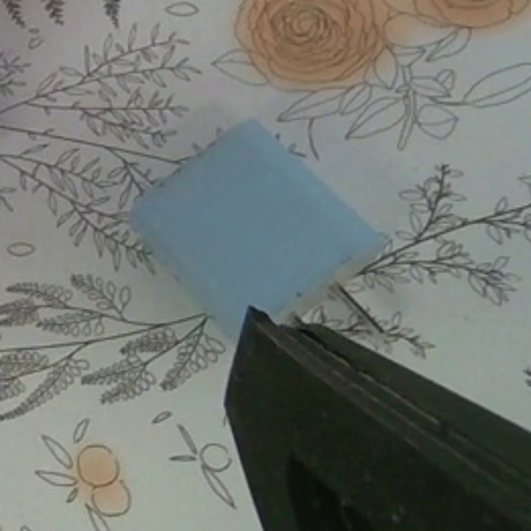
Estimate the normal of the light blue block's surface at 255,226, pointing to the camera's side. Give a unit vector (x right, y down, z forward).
[-0.01, -0.26, -0.97]
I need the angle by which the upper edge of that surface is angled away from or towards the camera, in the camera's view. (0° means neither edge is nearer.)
17° away
